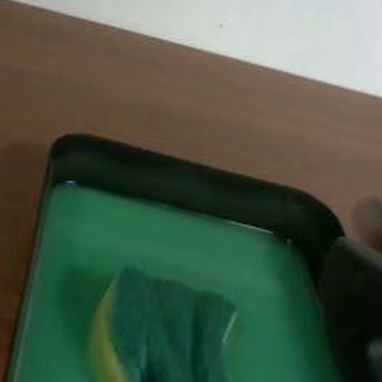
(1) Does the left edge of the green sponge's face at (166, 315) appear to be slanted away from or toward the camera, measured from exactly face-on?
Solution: toward the camera
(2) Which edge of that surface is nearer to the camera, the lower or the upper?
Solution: the lower edge
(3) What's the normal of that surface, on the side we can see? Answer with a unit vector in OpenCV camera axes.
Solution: (0.41, -0.69, -0.59)
